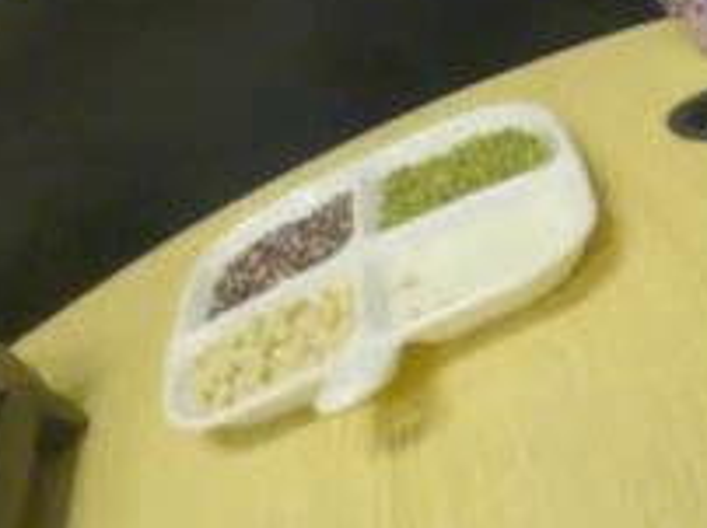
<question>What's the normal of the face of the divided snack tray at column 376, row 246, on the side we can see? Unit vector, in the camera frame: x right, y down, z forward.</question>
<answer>[-0.56, -0.71, -0.42]</answer>
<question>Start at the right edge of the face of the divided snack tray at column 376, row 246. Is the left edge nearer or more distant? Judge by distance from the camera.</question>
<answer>more distant</answer>
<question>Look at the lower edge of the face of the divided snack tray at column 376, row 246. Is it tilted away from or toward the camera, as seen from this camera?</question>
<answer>toward</answer>
